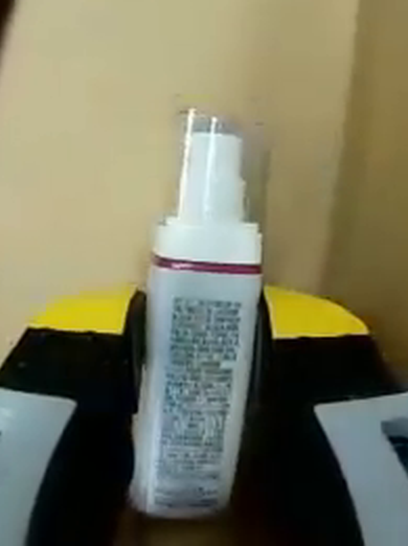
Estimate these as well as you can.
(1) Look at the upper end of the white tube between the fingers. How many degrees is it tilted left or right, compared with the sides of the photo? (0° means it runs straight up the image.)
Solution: Right by 5°.
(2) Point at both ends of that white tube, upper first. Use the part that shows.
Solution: (x=217, y=113) and (x=183, y=519)
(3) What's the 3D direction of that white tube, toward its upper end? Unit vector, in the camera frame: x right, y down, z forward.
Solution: x=0.08, y=-1.00, z=0.00
